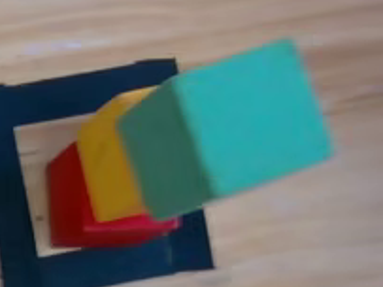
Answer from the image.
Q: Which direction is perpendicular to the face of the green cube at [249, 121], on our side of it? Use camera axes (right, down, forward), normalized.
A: [0.44, -0.23, -0.87]
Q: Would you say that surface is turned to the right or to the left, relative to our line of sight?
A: Right
